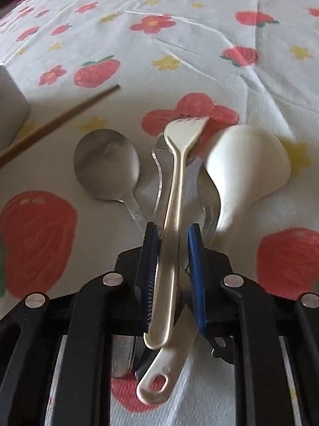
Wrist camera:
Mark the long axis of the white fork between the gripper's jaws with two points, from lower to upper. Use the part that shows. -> (161, 350) and (182, 114)
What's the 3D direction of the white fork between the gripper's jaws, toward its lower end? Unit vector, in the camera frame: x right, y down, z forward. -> x=-0.10, y=0.97, z=-0.24
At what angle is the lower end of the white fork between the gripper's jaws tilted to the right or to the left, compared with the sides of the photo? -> to the left by 5 deg
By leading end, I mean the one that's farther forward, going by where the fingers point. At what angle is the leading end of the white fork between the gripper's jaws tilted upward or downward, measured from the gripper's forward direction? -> upward by 51 deg
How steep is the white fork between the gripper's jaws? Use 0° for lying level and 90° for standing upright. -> 7 deg
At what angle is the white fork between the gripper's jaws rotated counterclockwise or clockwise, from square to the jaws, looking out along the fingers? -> clockwise by 6 deg
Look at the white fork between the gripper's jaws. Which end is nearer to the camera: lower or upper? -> the lower end
